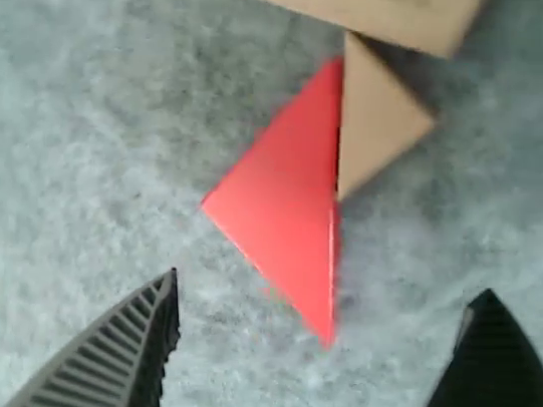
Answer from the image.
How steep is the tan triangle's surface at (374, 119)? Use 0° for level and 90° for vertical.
2°.
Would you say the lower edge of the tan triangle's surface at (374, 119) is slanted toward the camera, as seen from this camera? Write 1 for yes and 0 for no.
0
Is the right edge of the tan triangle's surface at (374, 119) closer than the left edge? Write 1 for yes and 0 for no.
1
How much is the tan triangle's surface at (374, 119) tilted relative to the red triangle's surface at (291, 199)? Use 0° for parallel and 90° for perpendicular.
1°.
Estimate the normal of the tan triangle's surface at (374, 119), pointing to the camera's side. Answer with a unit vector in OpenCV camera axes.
(-0.34, 0.30, -0.89)
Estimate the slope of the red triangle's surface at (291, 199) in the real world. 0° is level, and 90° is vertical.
2°.
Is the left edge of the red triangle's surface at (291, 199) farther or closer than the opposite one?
Farther.
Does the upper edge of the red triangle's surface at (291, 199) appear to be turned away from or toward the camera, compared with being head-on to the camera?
Toward the camera.
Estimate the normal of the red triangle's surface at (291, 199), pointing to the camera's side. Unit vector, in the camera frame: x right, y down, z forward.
(-0.33, 0.30, -0.89)
